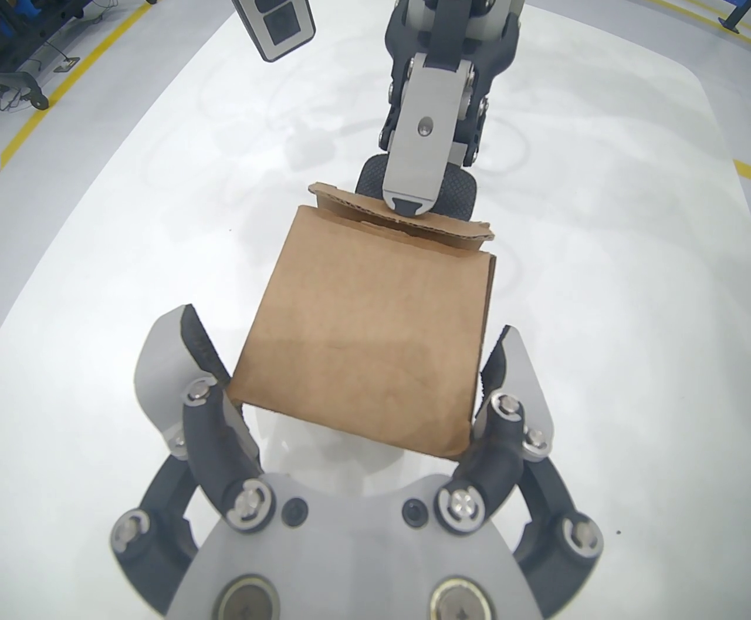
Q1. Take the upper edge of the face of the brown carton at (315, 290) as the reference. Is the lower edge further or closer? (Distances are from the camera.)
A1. Closer.

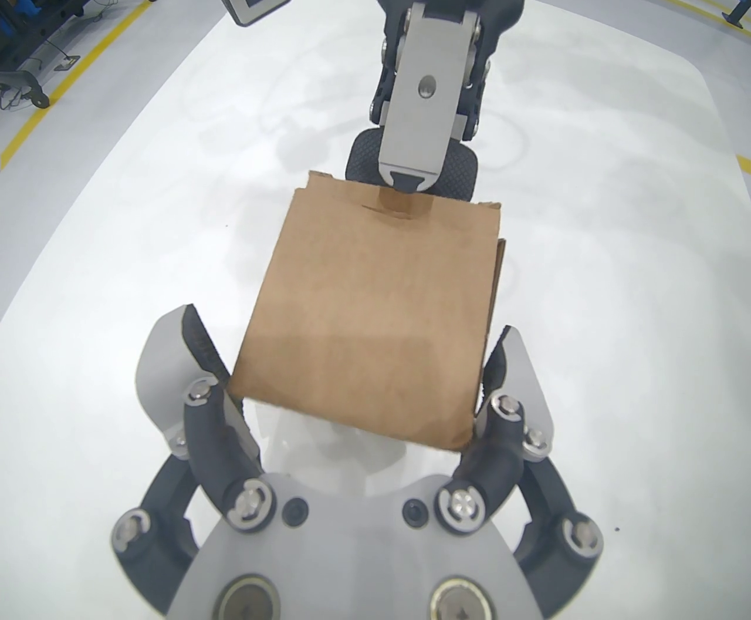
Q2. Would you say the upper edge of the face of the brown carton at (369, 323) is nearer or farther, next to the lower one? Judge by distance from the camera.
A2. Farther.

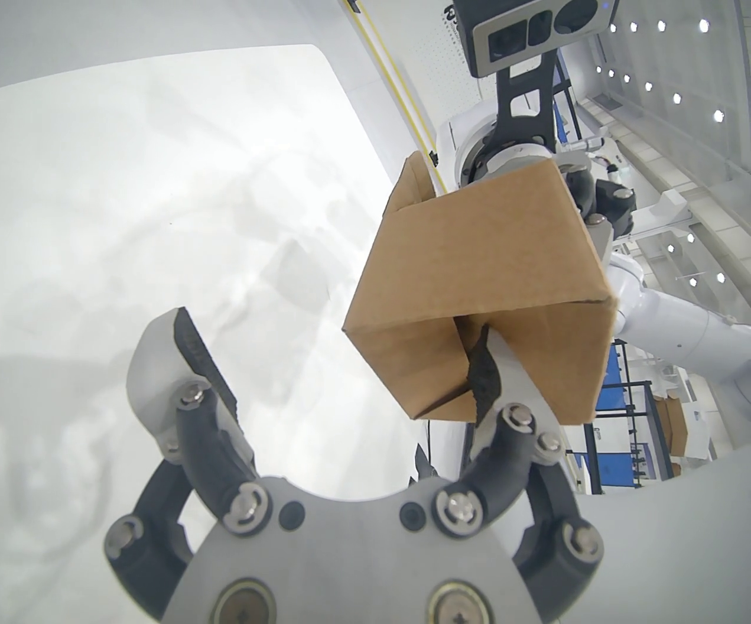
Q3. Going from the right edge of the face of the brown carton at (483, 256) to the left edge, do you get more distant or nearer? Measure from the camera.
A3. More distant.

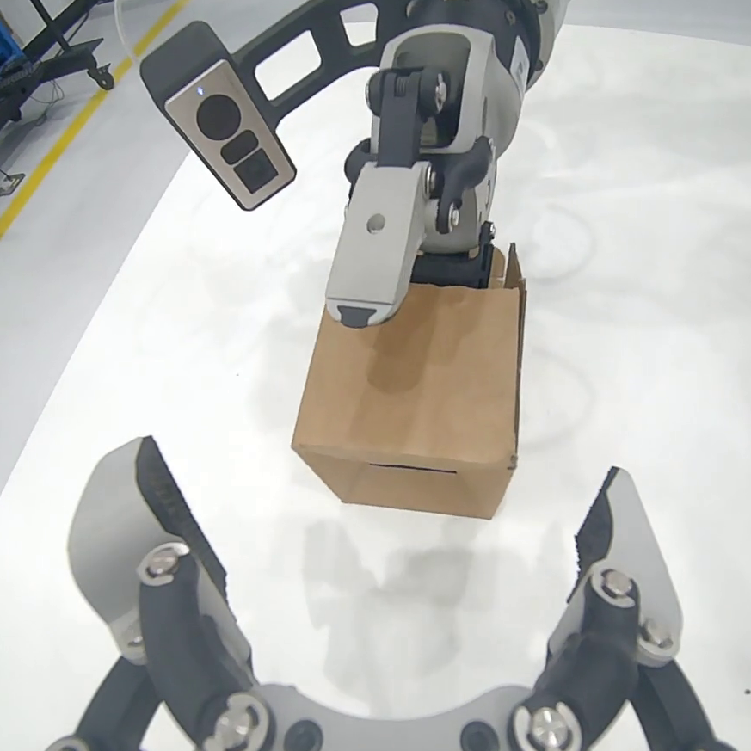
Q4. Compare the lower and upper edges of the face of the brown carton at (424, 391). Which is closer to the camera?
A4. Lower.

